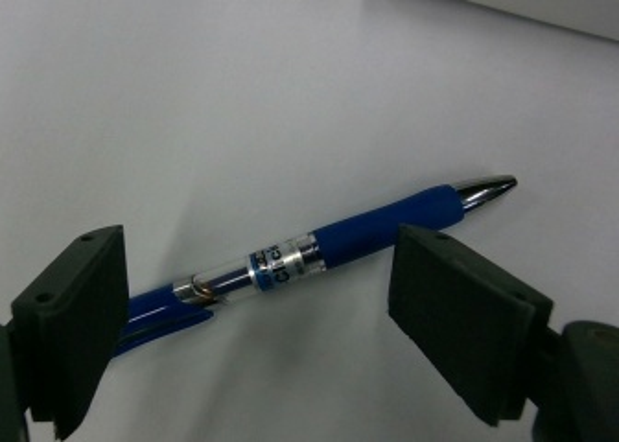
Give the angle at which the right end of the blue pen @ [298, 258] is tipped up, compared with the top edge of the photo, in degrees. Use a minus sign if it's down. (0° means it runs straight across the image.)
21
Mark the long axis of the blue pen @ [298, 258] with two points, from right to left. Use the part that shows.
[513, 176] and [109, 330]
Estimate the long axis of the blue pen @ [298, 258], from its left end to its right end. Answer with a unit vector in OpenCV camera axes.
[0.93, -0.37, 0.03]
